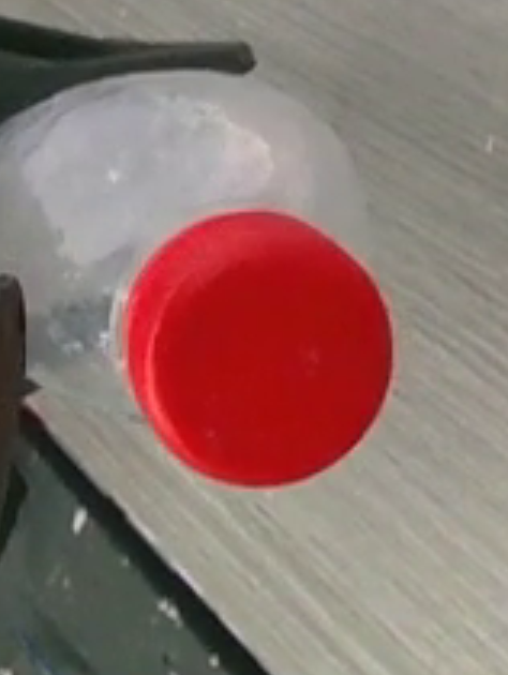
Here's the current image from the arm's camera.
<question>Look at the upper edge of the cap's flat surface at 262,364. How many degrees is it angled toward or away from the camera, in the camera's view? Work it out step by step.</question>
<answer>Normal (right, down, forward): x=0.08, y=0.19, z=-0.98
Result: Toward by 12 degrees</answer>
